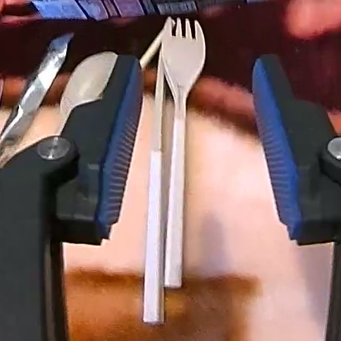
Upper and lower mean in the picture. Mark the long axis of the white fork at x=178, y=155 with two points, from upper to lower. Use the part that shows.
x=184, y=19 and x=172, y=288
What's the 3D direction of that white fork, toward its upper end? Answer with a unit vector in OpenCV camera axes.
(0.05, -0.90, 0.44)
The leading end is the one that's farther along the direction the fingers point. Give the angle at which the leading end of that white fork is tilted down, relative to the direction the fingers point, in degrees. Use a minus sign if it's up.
-20
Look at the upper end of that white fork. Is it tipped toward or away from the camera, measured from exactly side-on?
Away.
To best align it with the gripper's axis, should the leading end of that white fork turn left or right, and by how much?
Turn it left by 1°.
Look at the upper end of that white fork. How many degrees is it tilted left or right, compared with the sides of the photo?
Right by 3°.
